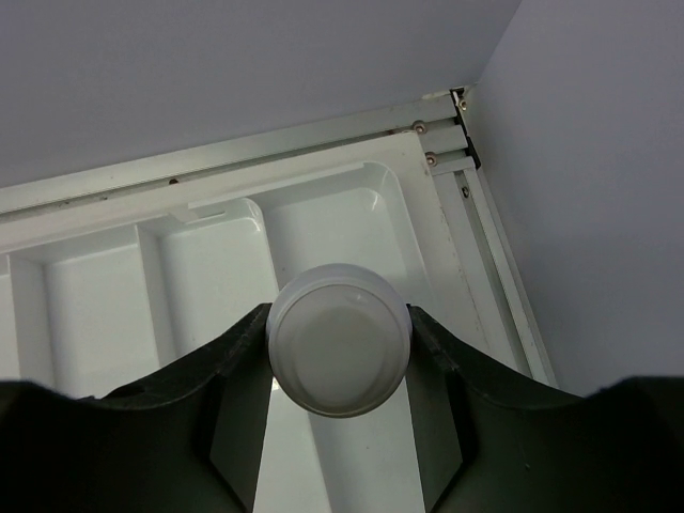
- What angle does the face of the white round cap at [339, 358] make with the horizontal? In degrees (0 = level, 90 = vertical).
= 21°
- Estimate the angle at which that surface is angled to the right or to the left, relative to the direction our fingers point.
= 0°
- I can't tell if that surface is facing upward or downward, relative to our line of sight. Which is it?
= down
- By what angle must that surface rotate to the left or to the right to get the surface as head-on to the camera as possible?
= turn it 1° right
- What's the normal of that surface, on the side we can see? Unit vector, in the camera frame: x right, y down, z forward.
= (-0.01, 0.12, -0.99)
